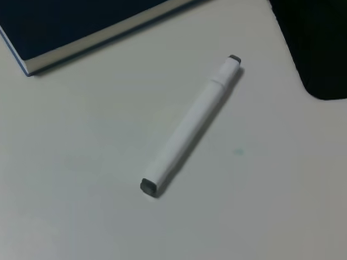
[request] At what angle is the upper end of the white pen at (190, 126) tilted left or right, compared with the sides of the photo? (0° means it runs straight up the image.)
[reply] 34 degrees right
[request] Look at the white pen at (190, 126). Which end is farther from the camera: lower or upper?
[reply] upper
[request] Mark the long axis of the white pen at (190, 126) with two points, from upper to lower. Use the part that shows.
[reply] (237, 56) and (145, 192)
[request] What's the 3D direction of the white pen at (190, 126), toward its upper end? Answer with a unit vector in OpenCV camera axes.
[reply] x=0.49, y=-0.71, z=0.51
